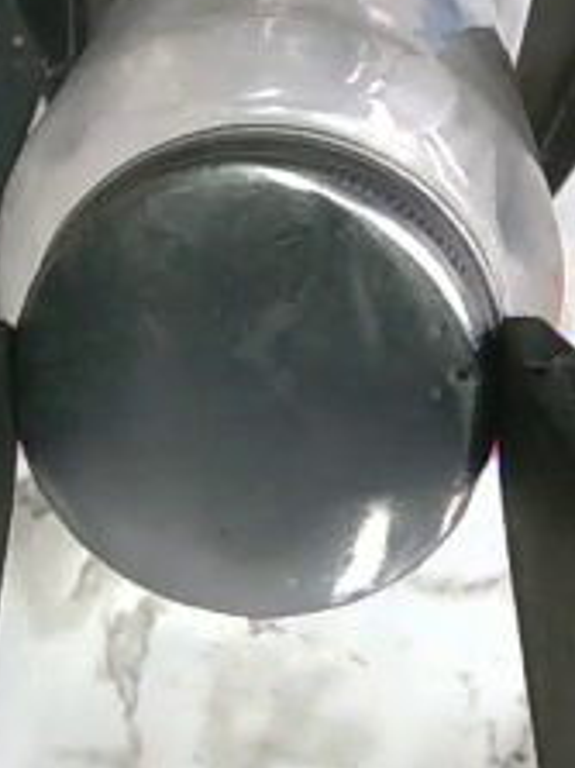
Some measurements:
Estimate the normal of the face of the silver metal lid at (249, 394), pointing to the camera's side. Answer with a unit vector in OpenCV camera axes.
[-0.10, 0.38, -0.92]
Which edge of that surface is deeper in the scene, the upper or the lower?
lower
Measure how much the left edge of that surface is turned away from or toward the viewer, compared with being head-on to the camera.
away by 8°
